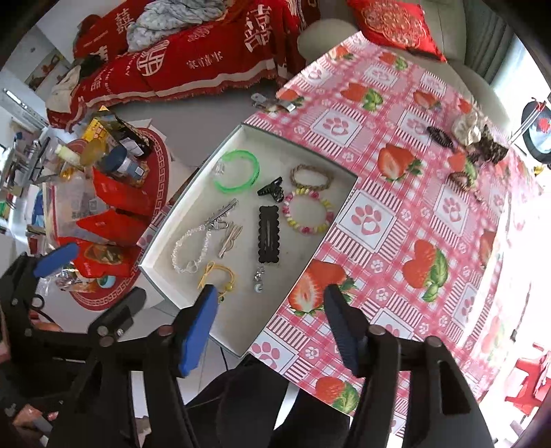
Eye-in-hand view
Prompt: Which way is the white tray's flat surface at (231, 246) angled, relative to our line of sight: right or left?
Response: Left.

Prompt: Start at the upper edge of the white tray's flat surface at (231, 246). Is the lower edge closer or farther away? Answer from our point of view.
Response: Closer.

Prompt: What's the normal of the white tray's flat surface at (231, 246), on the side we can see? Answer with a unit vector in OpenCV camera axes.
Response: (-0.13, -0.27, -0.95)

